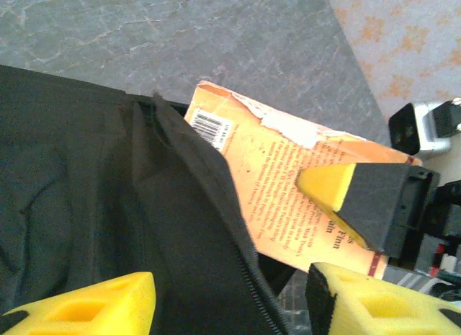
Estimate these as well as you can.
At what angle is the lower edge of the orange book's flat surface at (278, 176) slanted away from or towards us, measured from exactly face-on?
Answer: 3 deg towards
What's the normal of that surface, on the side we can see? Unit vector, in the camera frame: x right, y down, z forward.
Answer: (-0.13, -0.09, -0.99)
